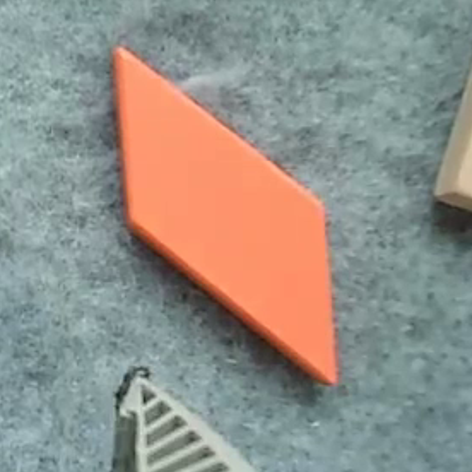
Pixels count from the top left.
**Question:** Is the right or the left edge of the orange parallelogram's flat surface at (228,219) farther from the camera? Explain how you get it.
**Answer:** Normal (right, down, forward): (0.20, -0.09, -0.98)
Result: Right

